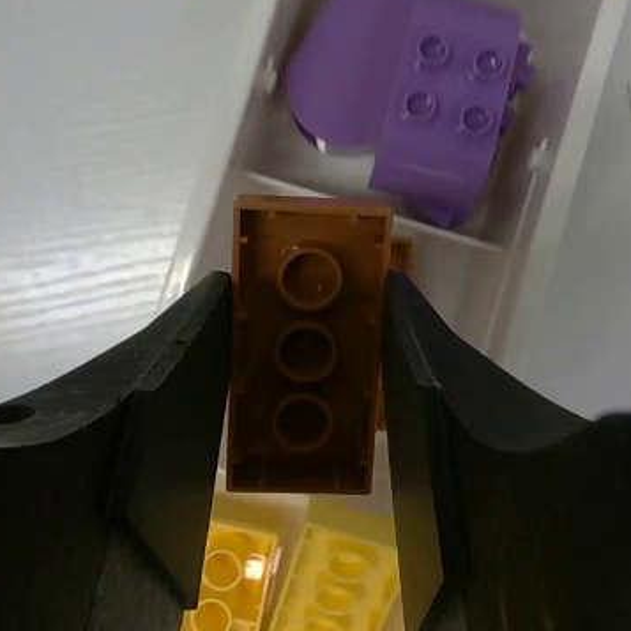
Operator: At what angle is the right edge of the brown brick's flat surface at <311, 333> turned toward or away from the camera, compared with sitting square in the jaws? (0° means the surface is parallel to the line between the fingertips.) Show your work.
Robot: Normal (right, down, forward): [-0.04, 0.19, -0.98]
Line between the fingertips: [1.00, 0.01, -0.03]
Result: 0°
